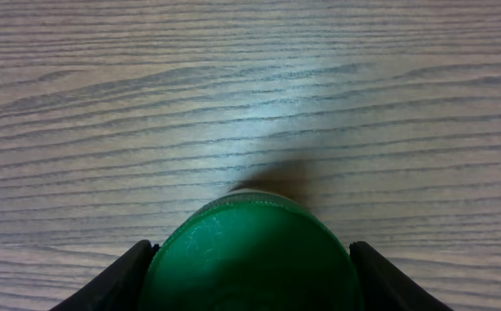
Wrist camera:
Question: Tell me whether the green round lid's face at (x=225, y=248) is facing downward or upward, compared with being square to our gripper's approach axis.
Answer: Upward

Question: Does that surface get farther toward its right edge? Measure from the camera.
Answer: No

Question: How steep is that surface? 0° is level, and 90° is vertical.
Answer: 15 deg

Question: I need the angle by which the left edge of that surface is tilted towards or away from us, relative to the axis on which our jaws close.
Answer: 3 deg away from us

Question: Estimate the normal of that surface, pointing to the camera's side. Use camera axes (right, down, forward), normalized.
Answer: x=-0.09, y=-0.22, z=-0.97

